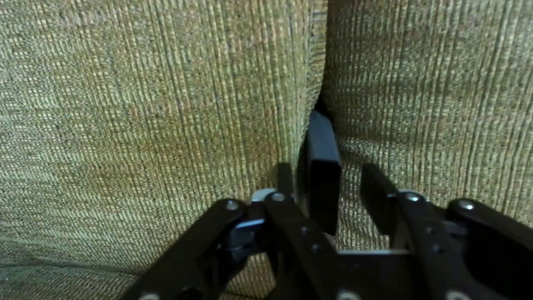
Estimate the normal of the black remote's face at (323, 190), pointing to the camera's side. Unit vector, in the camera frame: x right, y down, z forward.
(-0.17, 0.37, -0.91)

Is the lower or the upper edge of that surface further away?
Lower

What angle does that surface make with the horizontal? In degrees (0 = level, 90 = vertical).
3°

